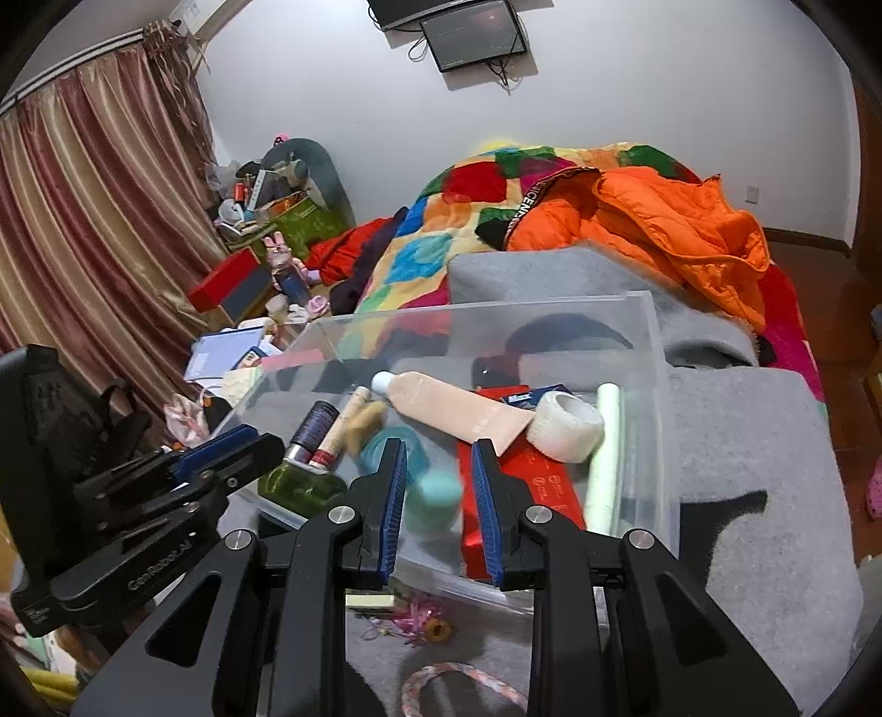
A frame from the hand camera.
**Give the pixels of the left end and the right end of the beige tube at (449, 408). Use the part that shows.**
(373, 378) and (526, 437)

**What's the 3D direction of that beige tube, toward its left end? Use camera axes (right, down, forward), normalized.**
(-0.62, -0.14, 0.77)

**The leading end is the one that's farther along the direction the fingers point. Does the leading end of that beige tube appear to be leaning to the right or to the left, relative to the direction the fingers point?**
to the left

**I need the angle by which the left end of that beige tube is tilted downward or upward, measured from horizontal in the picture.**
upward by 21°

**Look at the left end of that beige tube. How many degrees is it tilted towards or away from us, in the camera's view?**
away from us by 50°

